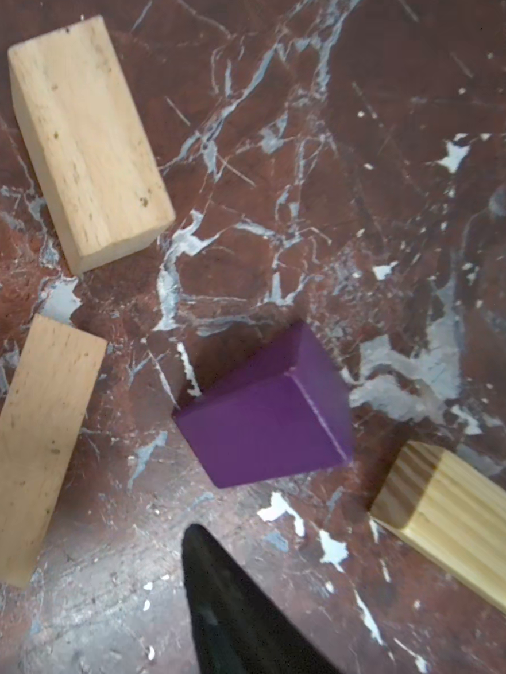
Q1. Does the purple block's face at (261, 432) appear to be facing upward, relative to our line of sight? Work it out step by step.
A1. Normal (right, down, forward): (-0.18, 0.38, -0.91)
Result: no

